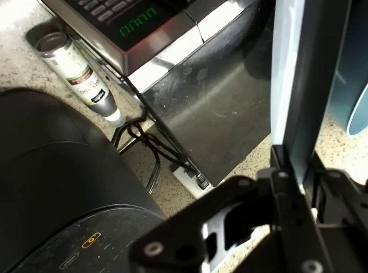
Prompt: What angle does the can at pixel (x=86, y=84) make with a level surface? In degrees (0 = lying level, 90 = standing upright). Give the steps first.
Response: Ends: upper (x=46, y=35); lower (x=120, y=125)
Axis, lower to upper (right, down, forward): [-0.25, -0.51, -0.82]
Up: [0.56, 0.56, -0.61]
Result: 4°

